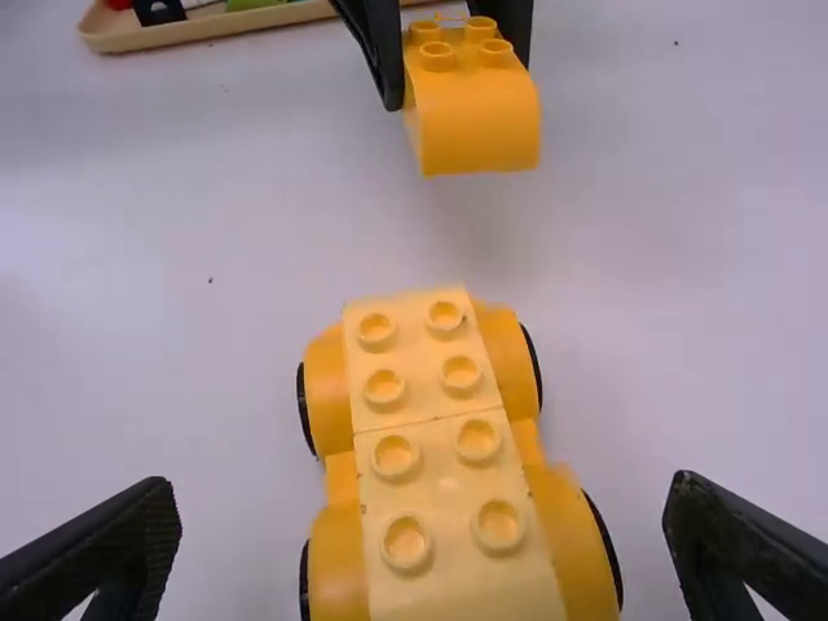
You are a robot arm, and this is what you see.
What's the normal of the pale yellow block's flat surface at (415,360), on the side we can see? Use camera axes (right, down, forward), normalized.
x=-0.10, y=-0.64, z=-0.76

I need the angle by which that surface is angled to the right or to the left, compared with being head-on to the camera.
7 degrees to the left

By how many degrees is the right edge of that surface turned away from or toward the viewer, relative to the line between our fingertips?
5 degrees toward the viewer

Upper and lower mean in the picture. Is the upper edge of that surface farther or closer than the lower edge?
farther

